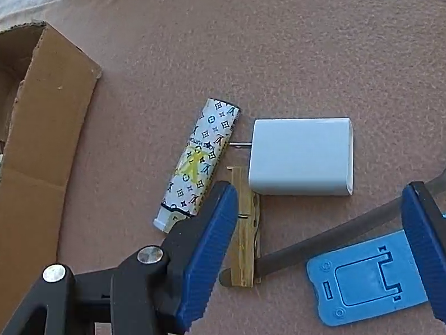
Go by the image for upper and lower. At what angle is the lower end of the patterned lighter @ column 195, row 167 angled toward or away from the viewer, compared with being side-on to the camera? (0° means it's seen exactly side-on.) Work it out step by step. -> Ends: lower column 166, row 234; upper column 227, row 100
Axis, upper to lower (right, down, forward): (-0.42, 0.91, -0.04)
Result: 0 degrees
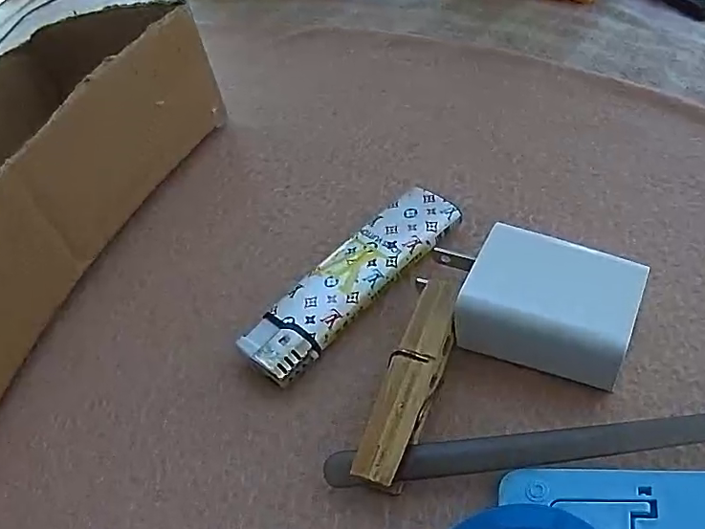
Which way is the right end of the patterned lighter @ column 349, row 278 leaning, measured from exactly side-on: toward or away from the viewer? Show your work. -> Ends: right column 443, row 193; left column 260, row 370
Axis, left to right (right, down, forward): (0.68, -0.64, 0.37)
Result: away
